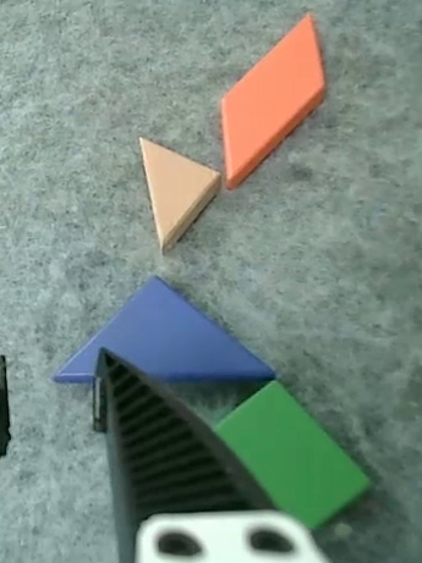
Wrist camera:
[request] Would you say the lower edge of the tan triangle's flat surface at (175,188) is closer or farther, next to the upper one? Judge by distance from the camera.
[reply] closer
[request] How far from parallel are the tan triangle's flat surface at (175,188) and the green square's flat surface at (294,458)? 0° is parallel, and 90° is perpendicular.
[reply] 1°
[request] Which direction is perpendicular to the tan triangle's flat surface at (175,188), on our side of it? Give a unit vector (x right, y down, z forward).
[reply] [-0.01, -0.31, -0.95]
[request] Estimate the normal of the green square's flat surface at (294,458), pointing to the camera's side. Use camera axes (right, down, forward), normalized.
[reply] [0.00, -0.32, -0.95]
